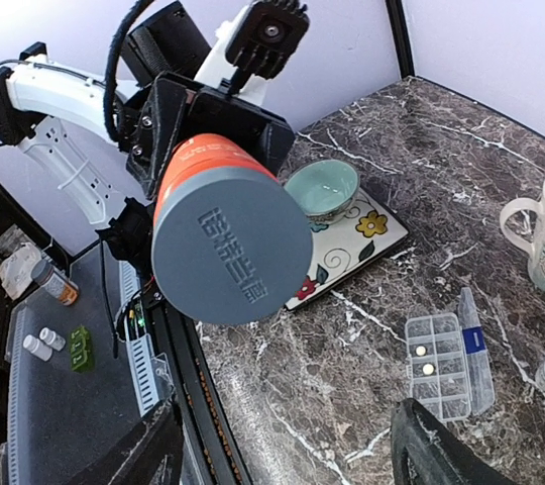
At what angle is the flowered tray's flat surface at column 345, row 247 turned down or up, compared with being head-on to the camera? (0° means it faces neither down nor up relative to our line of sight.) 40° up
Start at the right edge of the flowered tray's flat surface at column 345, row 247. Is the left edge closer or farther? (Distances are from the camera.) Farther
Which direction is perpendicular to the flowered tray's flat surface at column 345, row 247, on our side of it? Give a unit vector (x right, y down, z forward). (-0.38, -0.64, -0.67)
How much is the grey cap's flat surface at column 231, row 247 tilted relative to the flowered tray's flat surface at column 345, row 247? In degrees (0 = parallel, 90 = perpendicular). 75°
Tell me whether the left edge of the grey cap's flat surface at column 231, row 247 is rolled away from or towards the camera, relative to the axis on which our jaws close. Towards
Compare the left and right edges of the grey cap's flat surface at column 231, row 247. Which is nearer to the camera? Left
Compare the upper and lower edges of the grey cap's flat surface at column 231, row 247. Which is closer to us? Upper
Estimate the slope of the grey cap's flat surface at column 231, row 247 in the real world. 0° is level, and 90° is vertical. 72°
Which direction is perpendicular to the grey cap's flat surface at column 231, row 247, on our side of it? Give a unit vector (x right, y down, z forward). (0.25, 0.38, -0.89)
